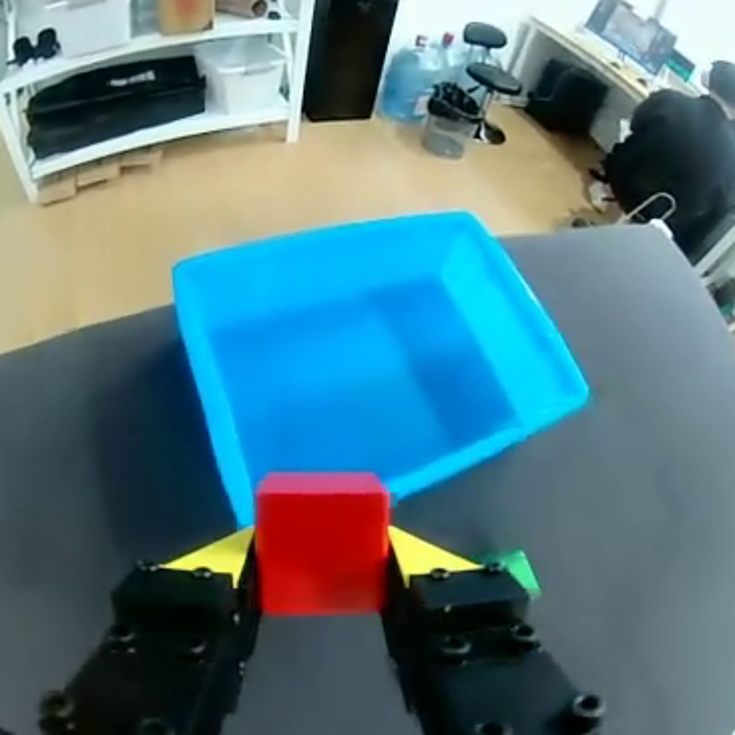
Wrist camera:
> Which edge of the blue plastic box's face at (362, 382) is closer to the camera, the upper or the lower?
The lower edge
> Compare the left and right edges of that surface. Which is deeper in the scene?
The right edge
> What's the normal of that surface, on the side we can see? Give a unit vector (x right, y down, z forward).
x=0.24, y=-0.46, z=-0.86
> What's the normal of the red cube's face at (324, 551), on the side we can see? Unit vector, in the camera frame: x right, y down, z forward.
x=0.17, y=0.04, z=-0.99
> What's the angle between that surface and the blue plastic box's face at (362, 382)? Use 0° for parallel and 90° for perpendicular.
30 deg
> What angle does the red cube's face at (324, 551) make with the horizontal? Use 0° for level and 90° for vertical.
31 deg
